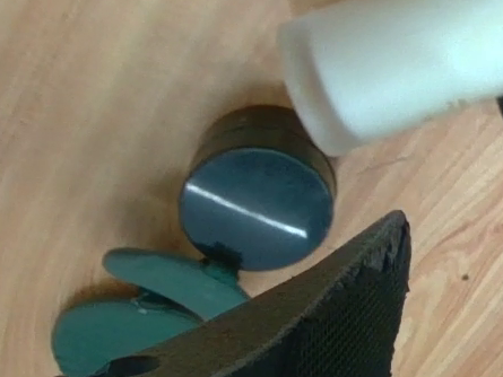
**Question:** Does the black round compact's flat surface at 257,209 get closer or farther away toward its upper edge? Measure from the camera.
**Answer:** closer

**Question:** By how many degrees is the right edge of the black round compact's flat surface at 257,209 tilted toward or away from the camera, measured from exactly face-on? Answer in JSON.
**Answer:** {"direction": "toward", "degrees": 7}

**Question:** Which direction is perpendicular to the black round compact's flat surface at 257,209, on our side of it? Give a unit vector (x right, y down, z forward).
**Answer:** [-0.11, 0.49, -0.86]

